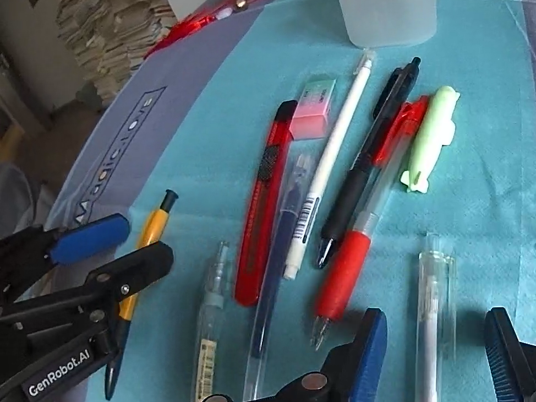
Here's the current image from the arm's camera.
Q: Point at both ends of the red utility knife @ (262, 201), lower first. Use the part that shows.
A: (246, 305) and (290, 99)
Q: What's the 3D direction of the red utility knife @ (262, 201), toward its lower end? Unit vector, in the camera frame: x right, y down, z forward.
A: [-0.18, 0.86, -0.47]
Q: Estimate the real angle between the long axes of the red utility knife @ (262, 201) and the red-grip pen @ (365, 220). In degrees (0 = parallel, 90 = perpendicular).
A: 18°
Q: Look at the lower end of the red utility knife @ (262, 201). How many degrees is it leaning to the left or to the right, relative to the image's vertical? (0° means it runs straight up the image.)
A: to the left by 12°
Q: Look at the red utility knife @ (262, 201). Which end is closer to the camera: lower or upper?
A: the lower end
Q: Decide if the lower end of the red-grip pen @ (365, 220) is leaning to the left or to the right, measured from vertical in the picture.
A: to the left
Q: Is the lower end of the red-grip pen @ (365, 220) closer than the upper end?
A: yes
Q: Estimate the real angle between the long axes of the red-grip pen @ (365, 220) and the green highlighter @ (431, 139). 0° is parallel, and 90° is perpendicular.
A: 4°
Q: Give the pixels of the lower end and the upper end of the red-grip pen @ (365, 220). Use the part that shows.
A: (317, 349) and (421, 94)
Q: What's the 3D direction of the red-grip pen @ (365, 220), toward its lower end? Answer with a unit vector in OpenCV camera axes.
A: [-0.46, 0.82, -0.34]
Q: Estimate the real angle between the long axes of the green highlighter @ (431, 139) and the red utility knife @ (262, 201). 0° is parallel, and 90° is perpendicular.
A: 19°
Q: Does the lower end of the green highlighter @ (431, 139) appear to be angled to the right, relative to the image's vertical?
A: no
